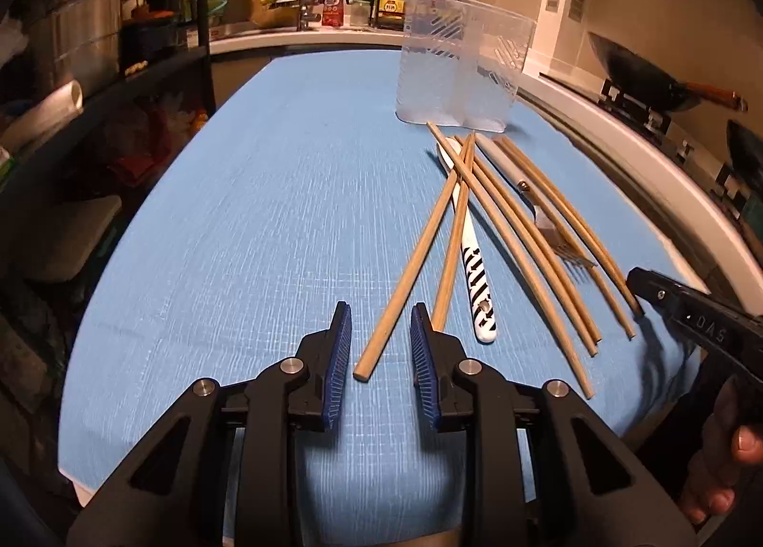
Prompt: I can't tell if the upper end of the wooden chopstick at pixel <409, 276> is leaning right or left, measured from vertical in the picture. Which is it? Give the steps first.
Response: Ends: upper <455, 171>; lower <358, 380>
Result: Right

